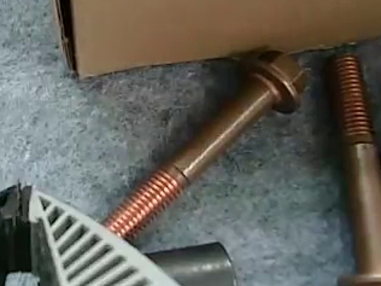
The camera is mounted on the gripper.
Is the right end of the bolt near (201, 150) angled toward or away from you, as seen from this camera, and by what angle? away by 17 deg
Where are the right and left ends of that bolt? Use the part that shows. (297, 61) and (112, 233)
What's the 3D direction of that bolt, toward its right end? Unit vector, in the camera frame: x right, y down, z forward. x=0.69, y=-0.66, z=0.28
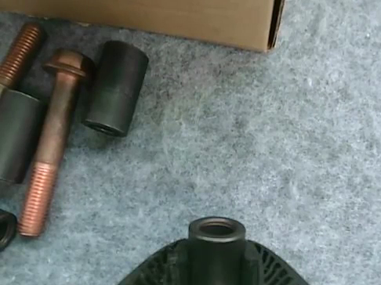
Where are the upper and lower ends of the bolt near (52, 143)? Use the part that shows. (76, 52) and (27, 236)
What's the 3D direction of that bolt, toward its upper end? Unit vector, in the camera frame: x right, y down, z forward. x=0.24, y=-0.96, z=0.14
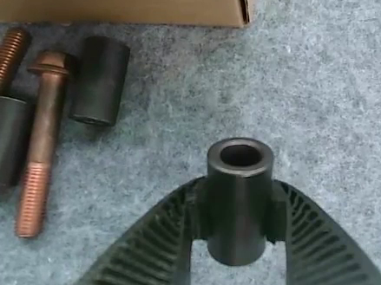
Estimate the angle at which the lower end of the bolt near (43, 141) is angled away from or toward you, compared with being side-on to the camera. toward by 2 deg
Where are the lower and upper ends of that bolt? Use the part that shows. (28, 236) and (58, 51)
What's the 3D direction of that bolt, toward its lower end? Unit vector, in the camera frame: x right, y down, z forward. x=-0.11, y=0.99, z=-0.06
